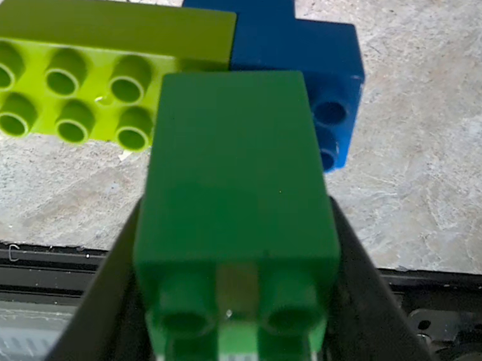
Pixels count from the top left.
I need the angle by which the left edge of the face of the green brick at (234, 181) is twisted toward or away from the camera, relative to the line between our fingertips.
1° toward the camera.
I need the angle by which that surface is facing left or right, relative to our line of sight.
2° right.
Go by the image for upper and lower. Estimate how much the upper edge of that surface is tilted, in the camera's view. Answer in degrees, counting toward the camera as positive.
-33
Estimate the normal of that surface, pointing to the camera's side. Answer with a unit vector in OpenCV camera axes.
(0.03, -0.55, -0.83)
